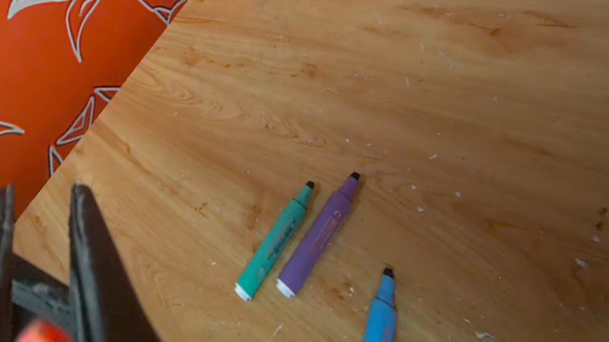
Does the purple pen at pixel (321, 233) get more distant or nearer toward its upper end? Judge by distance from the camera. more distant
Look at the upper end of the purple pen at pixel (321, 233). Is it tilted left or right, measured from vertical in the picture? right
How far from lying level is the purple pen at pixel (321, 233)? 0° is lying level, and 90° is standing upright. 0°
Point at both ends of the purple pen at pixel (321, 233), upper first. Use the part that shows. (358, 173) and (283, 293)
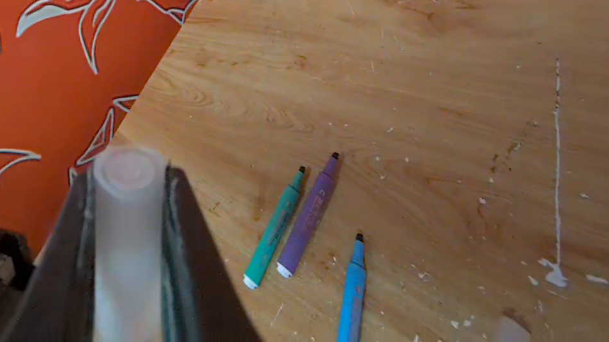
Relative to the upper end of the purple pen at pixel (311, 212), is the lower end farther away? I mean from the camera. no
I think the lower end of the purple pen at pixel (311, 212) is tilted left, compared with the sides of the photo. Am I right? yes
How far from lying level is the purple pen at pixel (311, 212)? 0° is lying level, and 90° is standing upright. 0°
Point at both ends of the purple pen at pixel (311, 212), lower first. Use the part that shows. (282, 275) and (338, 153)
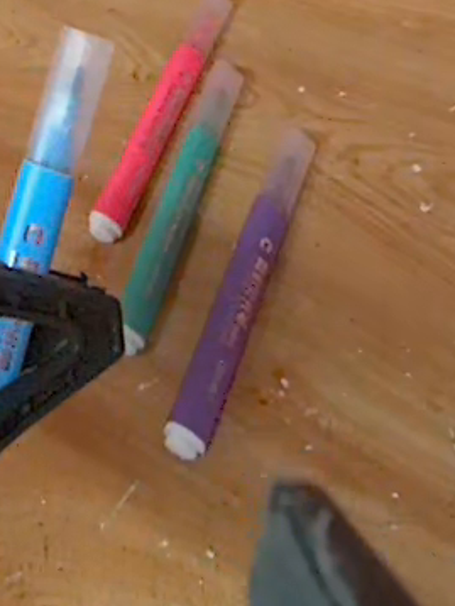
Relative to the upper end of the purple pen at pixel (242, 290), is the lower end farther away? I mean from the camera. no
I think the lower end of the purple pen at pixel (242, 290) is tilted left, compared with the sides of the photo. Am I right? yes
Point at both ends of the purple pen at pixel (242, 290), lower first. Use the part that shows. (179, 457) and (302, 130)
